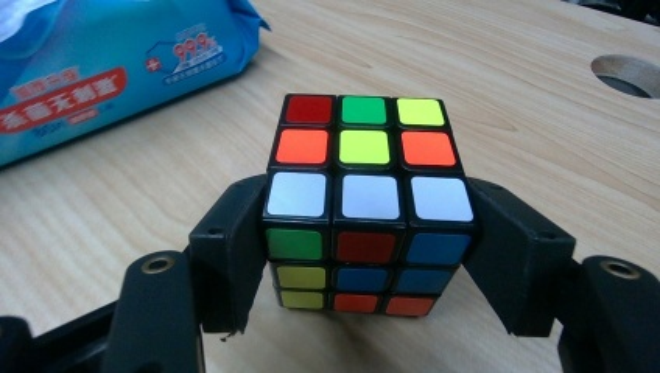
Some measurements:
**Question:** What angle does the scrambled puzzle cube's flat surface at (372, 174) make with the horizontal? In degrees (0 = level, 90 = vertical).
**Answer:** 2 degrees

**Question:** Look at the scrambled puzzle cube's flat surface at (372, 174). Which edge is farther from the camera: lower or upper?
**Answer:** upper

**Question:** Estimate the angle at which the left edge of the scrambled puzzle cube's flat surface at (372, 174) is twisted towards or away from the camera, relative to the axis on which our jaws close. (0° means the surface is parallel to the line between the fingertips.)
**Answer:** 0 degrees

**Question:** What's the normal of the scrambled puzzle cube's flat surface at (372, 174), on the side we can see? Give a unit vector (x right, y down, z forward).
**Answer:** x=0.02, y=-0.63, z=-0.77

